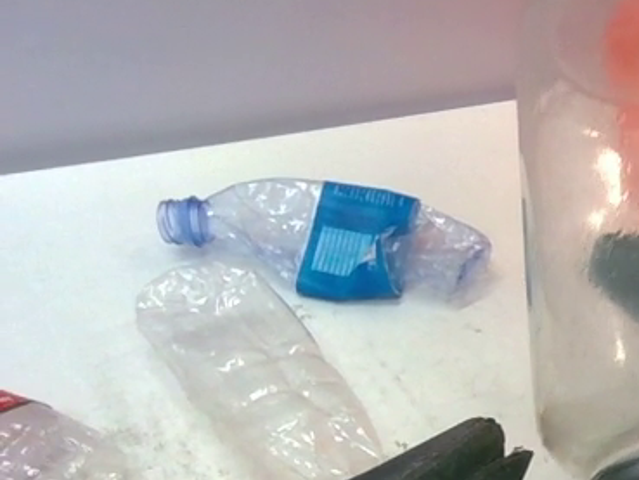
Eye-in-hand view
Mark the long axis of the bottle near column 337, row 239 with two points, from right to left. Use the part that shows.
column 487, row 265 and column 158, row 208
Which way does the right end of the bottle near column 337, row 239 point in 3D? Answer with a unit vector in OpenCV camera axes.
[0.97, 0.15, -0.21]
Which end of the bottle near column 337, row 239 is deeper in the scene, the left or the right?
left
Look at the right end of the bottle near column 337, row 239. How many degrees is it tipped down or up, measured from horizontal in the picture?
10° down
